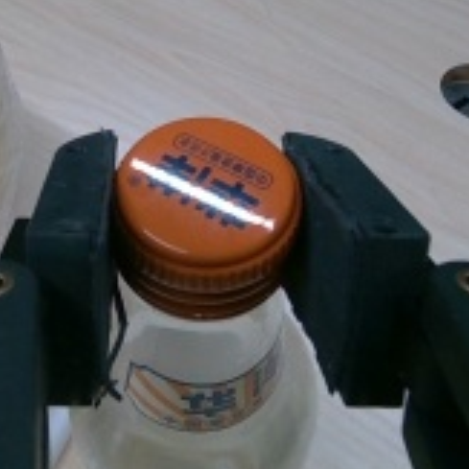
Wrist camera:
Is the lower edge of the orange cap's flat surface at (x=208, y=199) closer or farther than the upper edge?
Closer

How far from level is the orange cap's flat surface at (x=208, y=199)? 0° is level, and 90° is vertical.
6 deg

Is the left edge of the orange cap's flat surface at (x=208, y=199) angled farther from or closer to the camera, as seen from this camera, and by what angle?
6 deg closer

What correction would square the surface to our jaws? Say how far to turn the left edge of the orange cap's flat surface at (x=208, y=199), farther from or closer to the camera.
0 deg

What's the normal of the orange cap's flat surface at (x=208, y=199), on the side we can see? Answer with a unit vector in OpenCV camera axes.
[0.11, -0.59, -0.80]

